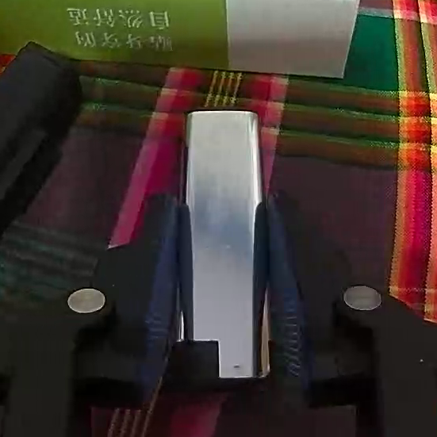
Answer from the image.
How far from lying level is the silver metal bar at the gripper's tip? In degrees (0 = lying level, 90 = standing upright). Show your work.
Ends: upper x=220, y=110; lower x=230, y=379
Axis, lower to upper (right, down, forward): [-0.03, -0.95, 0.32]
Up: [-0.05, -0.39, -0.92]
Result: 4°.
